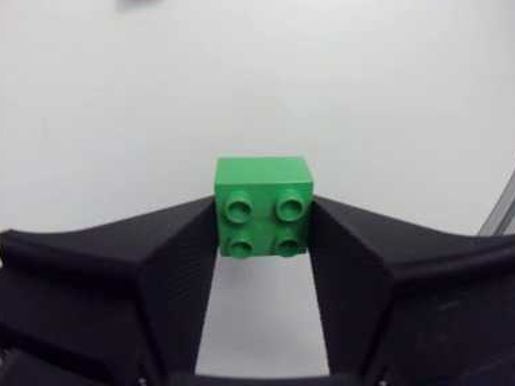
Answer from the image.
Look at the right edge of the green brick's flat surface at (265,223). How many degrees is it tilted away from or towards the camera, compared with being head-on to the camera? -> 4 degrees away
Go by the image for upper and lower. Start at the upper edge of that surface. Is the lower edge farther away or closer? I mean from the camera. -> farther away
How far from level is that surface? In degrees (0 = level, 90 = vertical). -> 9 degrees
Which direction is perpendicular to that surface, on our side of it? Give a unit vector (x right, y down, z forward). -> (0.03, 0.42, -0.91)
